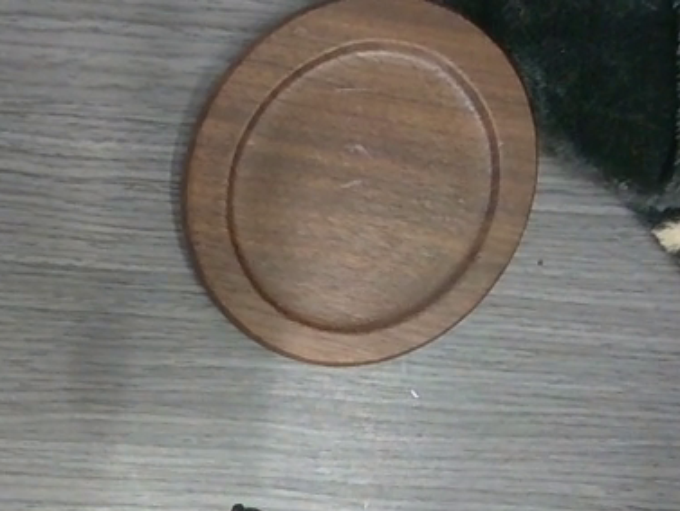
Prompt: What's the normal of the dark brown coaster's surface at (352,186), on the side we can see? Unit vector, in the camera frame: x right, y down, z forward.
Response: (0.31, 0.12, -0.94)

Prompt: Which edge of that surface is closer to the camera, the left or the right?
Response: left

